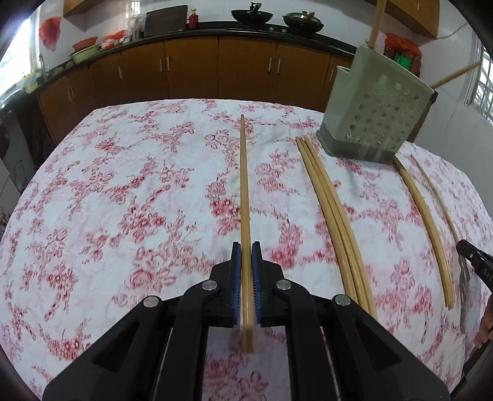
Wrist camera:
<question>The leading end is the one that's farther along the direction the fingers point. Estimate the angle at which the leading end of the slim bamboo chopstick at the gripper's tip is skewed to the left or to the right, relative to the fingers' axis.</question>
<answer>2 degrees left</answer>
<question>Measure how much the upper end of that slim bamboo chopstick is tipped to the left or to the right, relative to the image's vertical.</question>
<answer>2 degrees left</answer>
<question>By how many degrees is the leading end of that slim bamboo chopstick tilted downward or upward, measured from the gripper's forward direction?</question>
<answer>33 degrees up</answer>
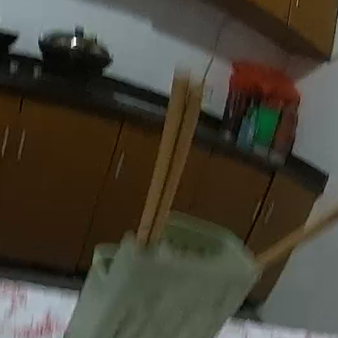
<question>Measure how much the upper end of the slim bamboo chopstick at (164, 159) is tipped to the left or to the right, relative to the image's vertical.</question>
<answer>14 degrees right</answer>
